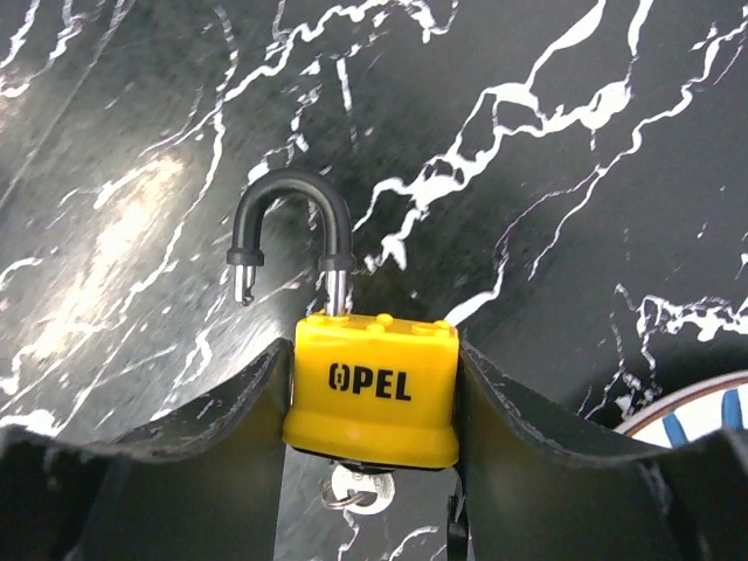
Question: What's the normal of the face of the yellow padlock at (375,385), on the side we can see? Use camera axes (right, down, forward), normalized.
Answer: [-0.11, 0.02, -0.99]

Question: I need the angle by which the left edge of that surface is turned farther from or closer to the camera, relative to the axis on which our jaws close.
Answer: 5 degrees farther

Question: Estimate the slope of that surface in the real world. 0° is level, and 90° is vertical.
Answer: 11 degrees

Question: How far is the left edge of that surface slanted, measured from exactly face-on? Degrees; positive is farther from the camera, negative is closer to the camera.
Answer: 6

